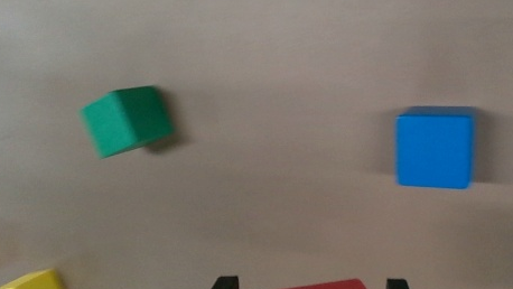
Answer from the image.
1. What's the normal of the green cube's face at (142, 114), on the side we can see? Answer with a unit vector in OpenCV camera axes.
[0.76, -0.26, -0.60]
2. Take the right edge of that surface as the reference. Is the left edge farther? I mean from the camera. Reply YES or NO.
NO
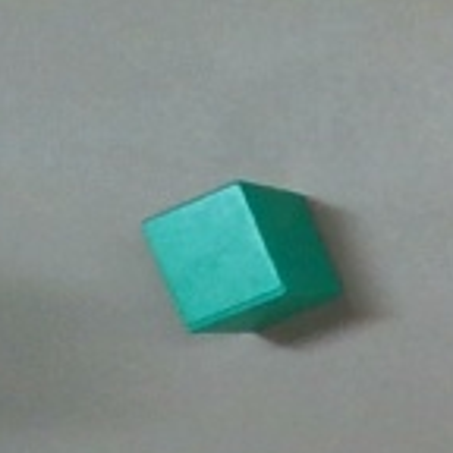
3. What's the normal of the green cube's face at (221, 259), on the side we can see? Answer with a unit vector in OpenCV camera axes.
[-0.52, -0.06, -0.85]
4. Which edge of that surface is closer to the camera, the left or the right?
Right
